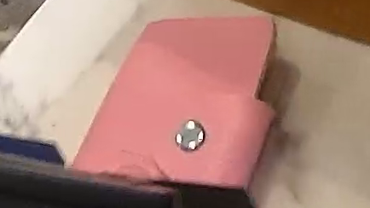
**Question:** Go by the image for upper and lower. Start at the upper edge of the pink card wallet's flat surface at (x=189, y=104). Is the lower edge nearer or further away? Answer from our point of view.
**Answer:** Nearer.

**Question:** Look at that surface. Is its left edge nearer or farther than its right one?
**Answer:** Farther.

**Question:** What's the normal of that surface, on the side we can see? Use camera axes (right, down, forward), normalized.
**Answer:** [-0.44, -0.62, -0.64]

